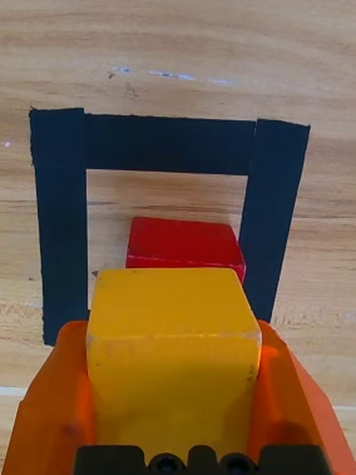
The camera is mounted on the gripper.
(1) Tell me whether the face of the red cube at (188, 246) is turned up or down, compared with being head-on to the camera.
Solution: up
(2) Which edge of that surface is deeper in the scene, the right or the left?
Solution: right
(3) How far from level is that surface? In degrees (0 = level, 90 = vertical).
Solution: 89°
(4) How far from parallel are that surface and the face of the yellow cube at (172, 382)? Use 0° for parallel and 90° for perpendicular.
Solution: 87°
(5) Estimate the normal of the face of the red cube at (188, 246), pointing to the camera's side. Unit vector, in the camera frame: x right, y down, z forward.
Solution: (0.09, -0.93, -0.35)
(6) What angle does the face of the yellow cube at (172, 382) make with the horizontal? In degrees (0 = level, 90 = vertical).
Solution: 4°
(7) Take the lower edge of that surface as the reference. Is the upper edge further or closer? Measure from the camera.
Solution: closer
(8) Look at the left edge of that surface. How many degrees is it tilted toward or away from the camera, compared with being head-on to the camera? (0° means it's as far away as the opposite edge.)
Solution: 4° toward
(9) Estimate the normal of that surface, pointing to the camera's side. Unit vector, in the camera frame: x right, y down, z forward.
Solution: (0.07, 0.31, -0.95)
